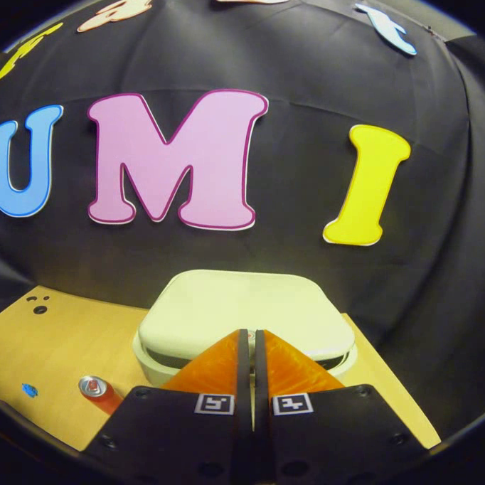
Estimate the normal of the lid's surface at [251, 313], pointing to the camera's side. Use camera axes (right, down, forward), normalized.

(0.11, -0.97, -0.20)

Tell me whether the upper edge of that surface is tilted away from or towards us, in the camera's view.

Away

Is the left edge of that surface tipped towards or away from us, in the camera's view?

Towards

